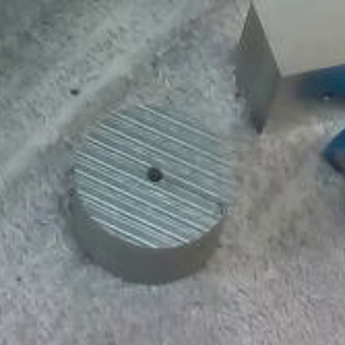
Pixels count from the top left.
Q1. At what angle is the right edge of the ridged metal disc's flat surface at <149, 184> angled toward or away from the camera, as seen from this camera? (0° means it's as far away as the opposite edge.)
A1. 5 degrees away

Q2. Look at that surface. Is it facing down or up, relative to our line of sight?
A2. up

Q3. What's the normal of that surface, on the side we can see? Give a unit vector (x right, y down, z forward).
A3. x=0.10, y=-0.43, z=-0.90

